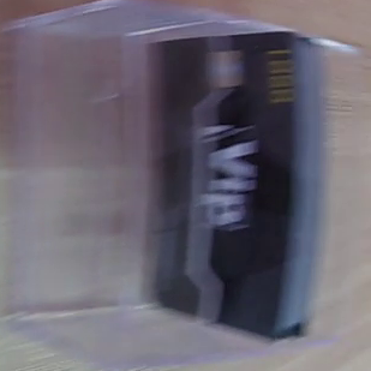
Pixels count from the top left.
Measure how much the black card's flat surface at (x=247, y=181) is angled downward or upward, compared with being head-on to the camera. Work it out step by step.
Normal (right, down, forward): x=-0.33, y=0.05, z=-0.94
Result: Down by 2°.
